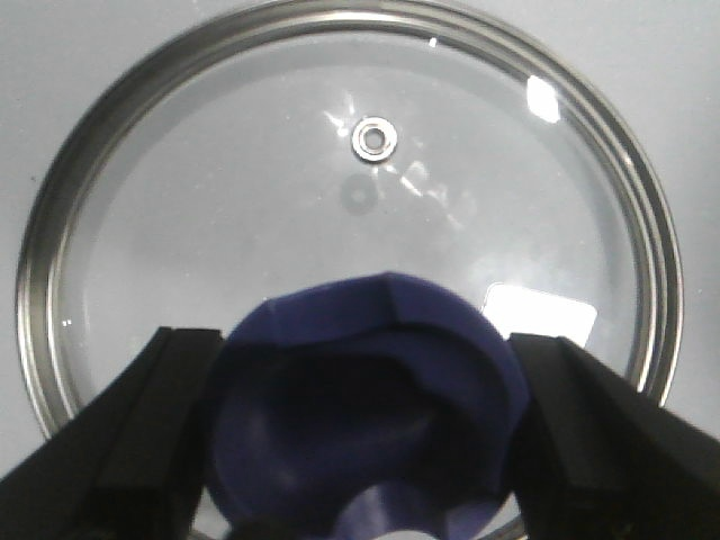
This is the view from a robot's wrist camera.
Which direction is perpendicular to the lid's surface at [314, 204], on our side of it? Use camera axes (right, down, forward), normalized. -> x=0.04, y=0.28, z=-0.96
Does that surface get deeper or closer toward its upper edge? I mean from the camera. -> Closer
